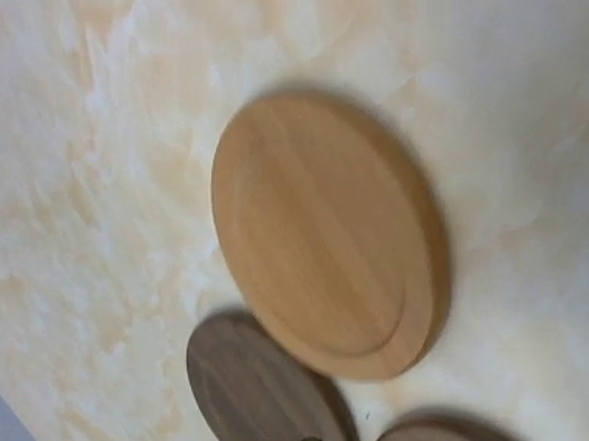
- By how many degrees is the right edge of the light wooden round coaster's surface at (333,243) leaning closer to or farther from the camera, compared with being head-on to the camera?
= closer to the camera by 46°
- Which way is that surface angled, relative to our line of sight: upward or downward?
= downward
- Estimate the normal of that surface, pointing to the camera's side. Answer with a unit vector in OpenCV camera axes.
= x=-0.72, y=0.29, z=-0.63
